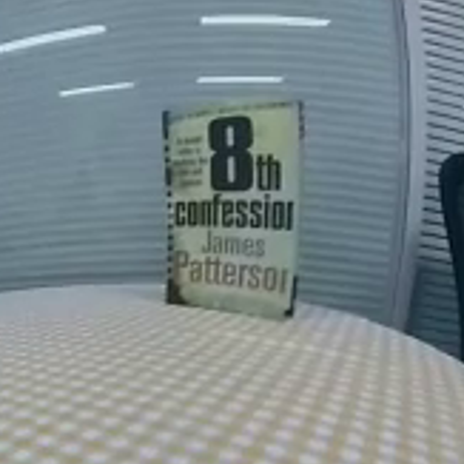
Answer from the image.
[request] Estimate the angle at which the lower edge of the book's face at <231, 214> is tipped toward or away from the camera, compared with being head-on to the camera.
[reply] Toward by 1°
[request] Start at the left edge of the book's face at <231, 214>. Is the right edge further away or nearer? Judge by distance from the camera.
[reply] Nearer
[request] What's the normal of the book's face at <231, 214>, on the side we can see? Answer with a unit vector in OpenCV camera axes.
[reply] x=-0.44, y=0.01, z=-0.90
